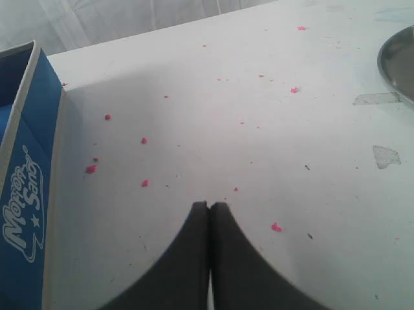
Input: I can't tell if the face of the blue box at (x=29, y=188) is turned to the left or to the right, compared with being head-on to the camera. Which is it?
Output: right
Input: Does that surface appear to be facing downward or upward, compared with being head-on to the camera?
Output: up
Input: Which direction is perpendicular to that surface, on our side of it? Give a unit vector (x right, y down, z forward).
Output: x=0.93, y=-0.33, z=0.15
